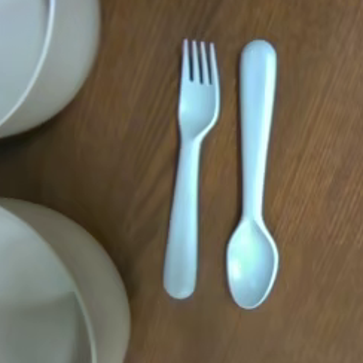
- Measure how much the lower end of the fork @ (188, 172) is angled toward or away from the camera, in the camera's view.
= 6° away from the camera
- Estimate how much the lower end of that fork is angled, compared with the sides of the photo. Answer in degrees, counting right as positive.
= -6
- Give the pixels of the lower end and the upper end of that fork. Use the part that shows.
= (176, 298) and (202, 42)
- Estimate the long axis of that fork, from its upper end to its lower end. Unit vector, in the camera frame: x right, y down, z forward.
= (-0.11, 0.99, 0.12)
